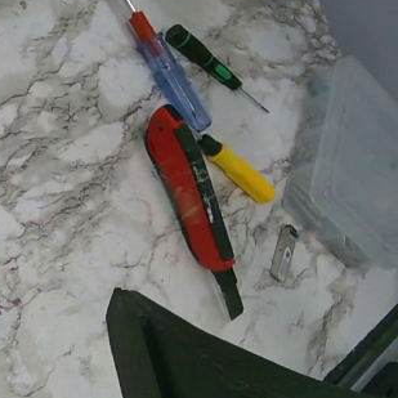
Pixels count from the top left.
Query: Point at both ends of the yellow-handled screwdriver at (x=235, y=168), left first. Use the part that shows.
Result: (x=200, y=137) and (x=271, y=199)
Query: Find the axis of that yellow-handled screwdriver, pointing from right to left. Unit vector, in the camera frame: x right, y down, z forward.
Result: x=-0.62, y=-0.55, z=-0.56
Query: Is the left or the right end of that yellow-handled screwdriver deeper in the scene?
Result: The right end
